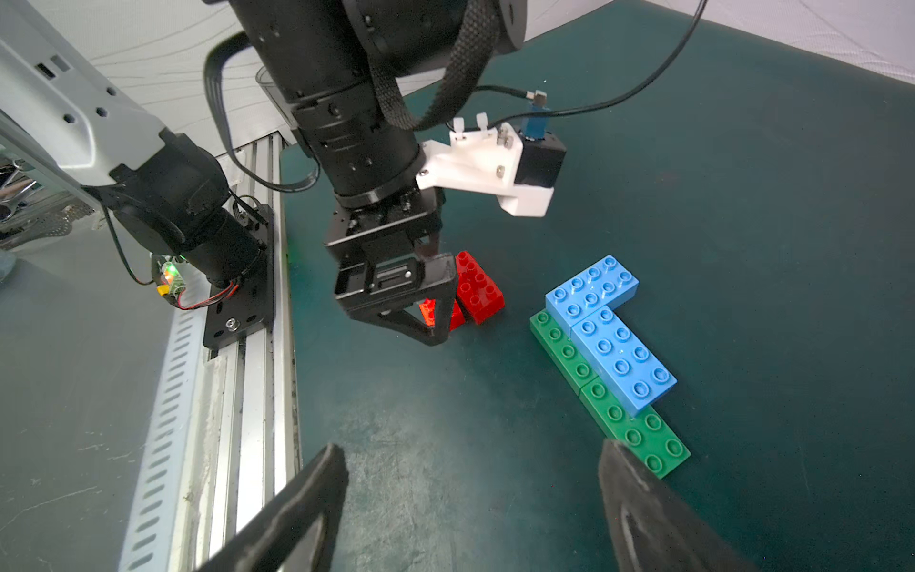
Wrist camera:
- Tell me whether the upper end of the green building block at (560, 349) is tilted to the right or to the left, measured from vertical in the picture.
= Left.
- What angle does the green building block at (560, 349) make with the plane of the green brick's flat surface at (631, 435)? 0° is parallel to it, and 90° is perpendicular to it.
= 1 degree.
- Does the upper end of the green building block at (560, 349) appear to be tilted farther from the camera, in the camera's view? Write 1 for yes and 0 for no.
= 1
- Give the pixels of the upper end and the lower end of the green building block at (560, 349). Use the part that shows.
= (534, 314) and (588, 388)
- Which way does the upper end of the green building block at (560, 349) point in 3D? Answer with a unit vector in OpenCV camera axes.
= x=-0.44, y=-0.70, z=0.56
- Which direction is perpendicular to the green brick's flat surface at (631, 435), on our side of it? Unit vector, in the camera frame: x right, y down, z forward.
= x=-0.23, y=-0.51, z=-0.83
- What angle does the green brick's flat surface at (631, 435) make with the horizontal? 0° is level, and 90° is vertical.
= 5 degrees.
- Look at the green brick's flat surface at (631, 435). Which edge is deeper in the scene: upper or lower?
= Upper.
